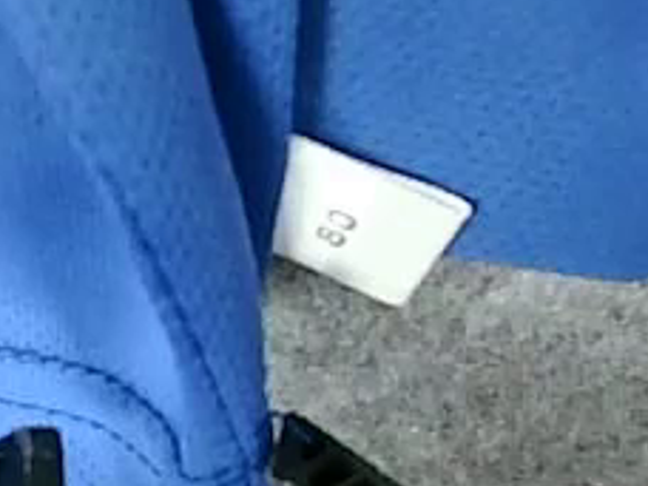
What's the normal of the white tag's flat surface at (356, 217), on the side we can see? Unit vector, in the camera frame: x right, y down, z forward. [-0.13, 0.62, -0.77]
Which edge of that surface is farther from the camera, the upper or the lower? Lower.
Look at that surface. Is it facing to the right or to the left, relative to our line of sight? Left.
